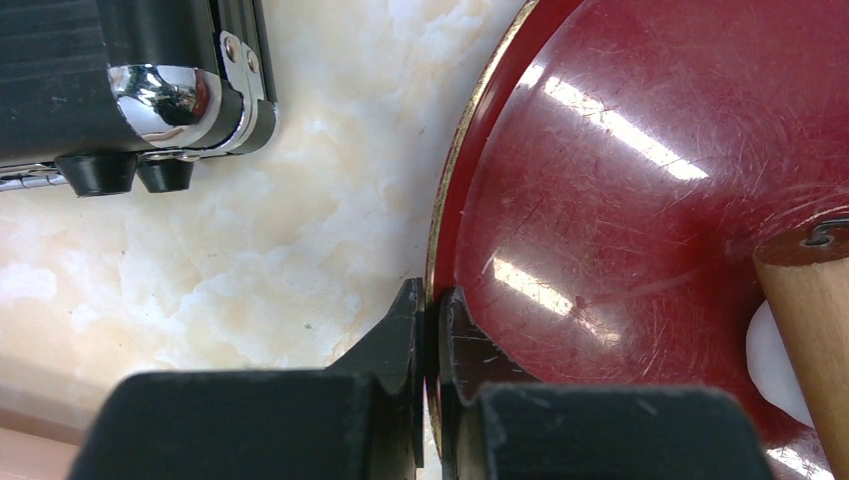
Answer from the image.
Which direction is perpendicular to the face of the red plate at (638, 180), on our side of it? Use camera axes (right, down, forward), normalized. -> (0.00, 0.15, -0.99)
